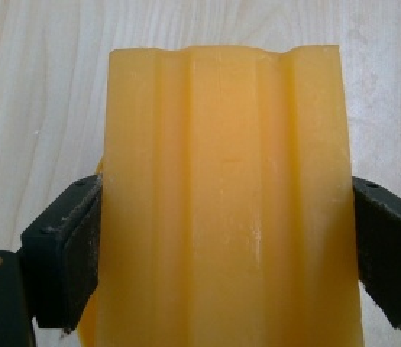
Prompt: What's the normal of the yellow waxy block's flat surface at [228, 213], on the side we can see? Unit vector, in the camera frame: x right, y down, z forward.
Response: x=0.01, y=-0.16, z=-0.99

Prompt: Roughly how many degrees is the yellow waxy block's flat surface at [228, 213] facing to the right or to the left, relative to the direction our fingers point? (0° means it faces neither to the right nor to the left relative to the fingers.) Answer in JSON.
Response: {"direction": "left", "degrees": 1}

